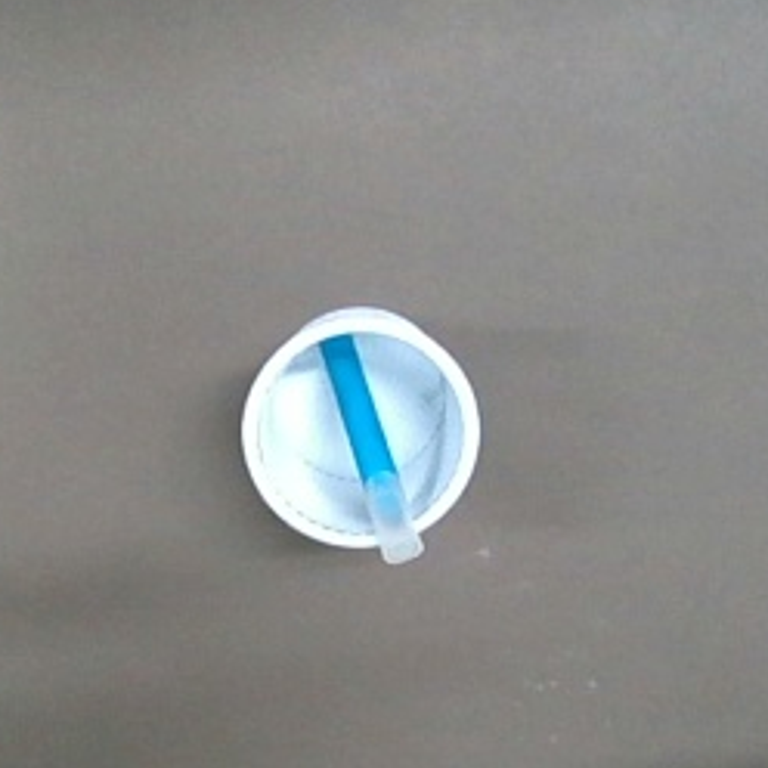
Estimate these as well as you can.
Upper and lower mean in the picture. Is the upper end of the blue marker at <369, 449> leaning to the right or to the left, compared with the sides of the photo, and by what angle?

17° left

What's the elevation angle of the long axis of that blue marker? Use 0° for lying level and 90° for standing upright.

50°

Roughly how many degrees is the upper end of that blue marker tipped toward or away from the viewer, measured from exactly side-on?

39° away

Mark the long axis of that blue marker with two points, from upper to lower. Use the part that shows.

<335, 336> and <404, 562>

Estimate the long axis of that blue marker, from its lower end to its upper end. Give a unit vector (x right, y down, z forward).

[-0.24, -0.72, 0.66]

